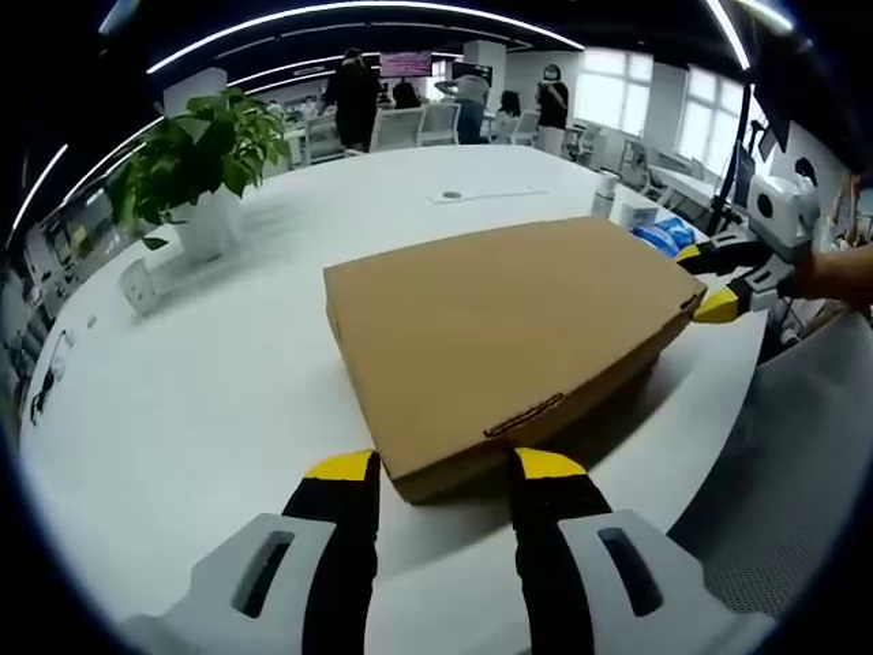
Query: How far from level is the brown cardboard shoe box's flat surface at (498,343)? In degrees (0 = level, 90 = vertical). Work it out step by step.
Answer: Normal (right, down, forward): x=-0.01, y=-0.71, z=-0.71
Up: x=0.00, y=-0.70, z=-0.71
Result: 1°
